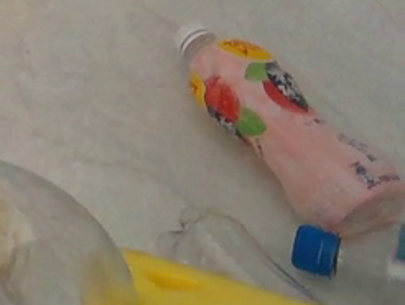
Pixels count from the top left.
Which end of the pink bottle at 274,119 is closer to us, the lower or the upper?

lower

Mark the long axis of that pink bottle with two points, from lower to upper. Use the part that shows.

380,229 and 184,26

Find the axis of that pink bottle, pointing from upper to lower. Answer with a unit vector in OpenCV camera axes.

(0.52, 0.72, -0.46)

